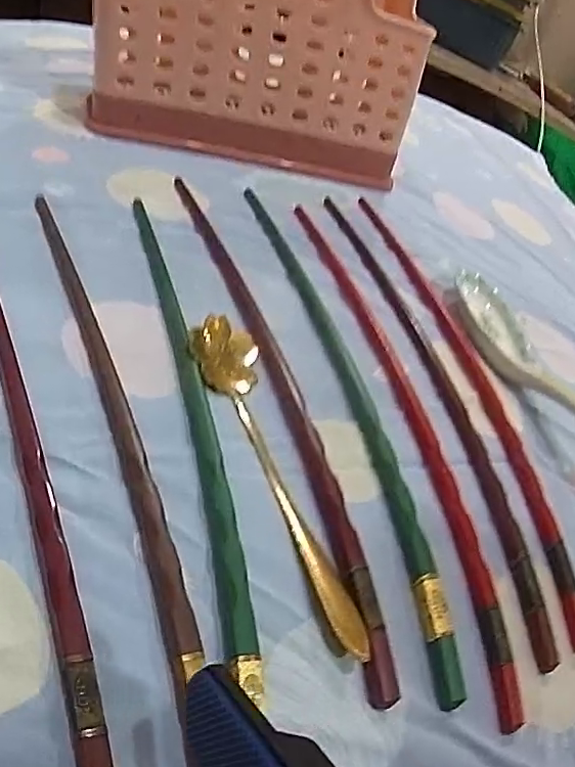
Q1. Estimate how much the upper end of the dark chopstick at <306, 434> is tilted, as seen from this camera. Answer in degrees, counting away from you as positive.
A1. 38

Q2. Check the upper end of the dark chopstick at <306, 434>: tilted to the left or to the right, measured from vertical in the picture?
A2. Left

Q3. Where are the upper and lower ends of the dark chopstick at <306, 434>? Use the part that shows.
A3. <174, 179> and <390, 707>

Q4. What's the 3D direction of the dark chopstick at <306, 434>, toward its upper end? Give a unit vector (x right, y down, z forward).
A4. (-0.35, -0.74, 0.57)

